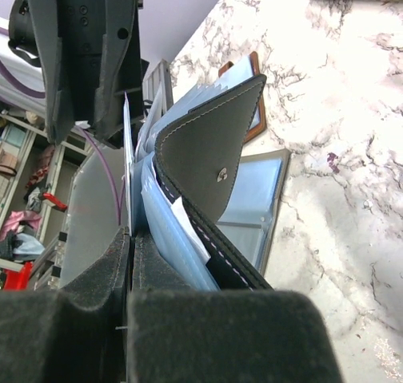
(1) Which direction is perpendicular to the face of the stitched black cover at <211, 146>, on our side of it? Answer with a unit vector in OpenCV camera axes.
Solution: (0.78, 0.45, -0.43)
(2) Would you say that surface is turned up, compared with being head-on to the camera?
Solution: No.
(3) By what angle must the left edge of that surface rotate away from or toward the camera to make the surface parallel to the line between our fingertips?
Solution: Turn it 45° away from the camera.
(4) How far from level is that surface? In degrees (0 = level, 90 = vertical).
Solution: 60°.
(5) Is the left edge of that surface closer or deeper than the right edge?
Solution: Closer.
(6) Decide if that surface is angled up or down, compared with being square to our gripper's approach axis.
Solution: Up.
